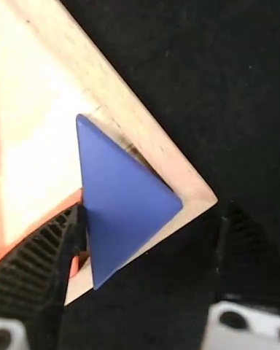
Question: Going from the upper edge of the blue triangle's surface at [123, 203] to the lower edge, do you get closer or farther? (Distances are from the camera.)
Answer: farther

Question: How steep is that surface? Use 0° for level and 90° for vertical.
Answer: 7 degrees

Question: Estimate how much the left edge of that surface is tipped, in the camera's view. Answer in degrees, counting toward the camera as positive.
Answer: 3

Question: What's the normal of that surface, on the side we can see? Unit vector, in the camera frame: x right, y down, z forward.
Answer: x=0.09, y=0.30, z=-0.95

